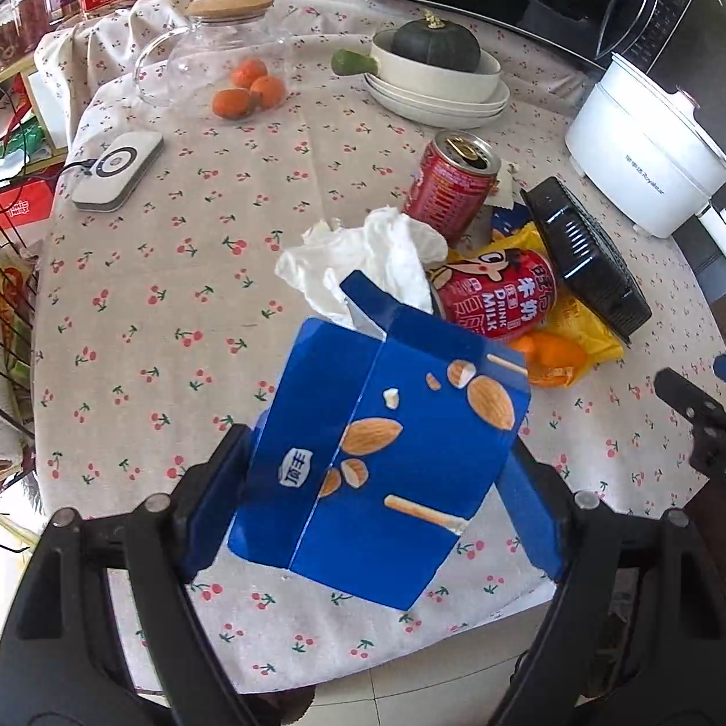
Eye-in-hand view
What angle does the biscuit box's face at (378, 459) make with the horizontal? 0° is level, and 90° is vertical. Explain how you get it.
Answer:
Normal (right, down, forward): [-0.03, 0.02, -1.00]
Up: [0.17, -0.33, -0.93]
Result: 24 degrees.
